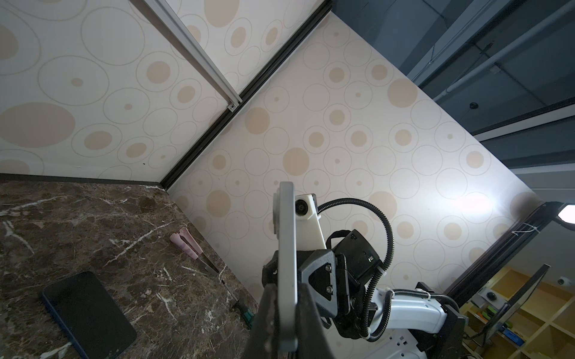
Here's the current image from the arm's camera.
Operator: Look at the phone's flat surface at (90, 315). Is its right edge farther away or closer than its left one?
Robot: Farther away
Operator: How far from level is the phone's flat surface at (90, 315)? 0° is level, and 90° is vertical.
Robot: 3°
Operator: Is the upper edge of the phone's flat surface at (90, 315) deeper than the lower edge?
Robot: Yep
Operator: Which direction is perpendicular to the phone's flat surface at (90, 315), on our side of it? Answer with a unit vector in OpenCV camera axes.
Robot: (0.72, -0.68, -0.10)
